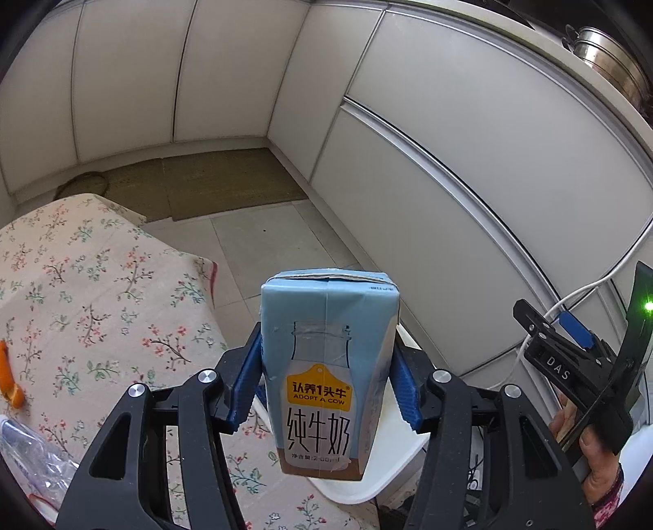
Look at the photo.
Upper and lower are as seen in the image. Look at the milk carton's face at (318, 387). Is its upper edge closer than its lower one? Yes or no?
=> Yes
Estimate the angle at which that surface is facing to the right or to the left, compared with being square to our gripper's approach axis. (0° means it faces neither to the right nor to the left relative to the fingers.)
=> Left by 6 degrees
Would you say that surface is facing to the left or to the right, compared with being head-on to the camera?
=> Left
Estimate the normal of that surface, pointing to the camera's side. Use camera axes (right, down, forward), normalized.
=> x=-0.10, y=0.08, z=-0.99
